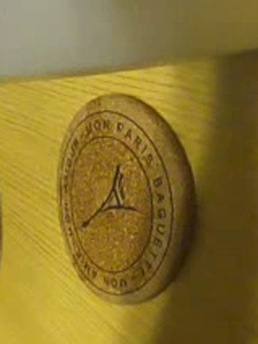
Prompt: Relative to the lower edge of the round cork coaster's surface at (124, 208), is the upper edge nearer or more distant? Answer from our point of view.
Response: Nearer

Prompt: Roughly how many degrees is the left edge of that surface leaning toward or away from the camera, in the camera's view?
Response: Away by 57°

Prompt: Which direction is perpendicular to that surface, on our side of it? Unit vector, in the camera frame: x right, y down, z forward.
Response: x=-0.82, y=0.13, z=-0.56

